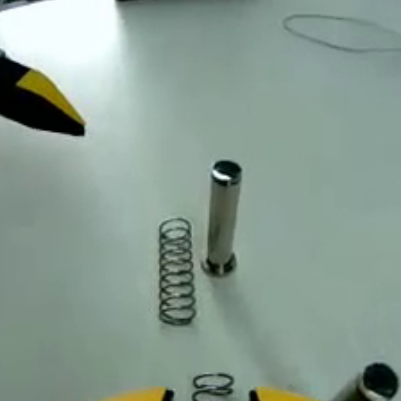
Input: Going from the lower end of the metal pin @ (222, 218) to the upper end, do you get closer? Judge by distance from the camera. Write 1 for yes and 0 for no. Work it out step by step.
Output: Ends: upper (227, 160); lower (218, 276)
Axis, lower to upper (right, down, forward): (0.01, -0.71, -0.71)
Result: 1
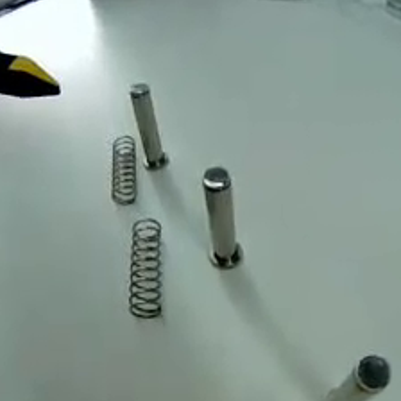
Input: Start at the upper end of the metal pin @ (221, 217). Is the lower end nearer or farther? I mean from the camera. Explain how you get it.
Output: Ends: lower (227, 267); upper (215, 167)
Axis, upper to lower (right, down, forward): (0.12, 0.66, 0.74)
Result: farther
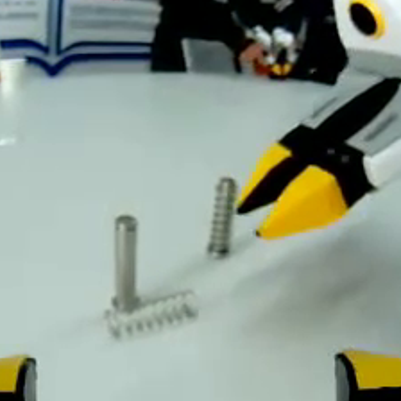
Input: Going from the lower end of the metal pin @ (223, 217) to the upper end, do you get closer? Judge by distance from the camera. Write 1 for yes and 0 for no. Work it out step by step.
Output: Ends: upper (227, 177); lower (217, 257)
Axis, lower to upper (right, down, forward): (0.08, -0.90, -0.42)
Result: 1
